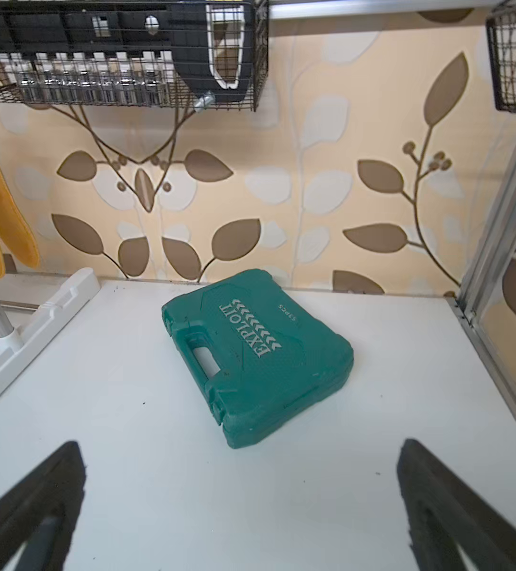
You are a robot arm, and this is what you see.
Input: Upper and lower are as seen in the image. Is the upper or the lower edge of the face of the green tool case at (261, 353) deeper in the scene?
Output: upper
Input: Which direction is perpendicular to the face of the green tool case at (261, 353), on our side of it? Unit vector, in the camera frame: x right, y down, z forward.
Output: x=-0.03, y=-0.82, z=-0.57
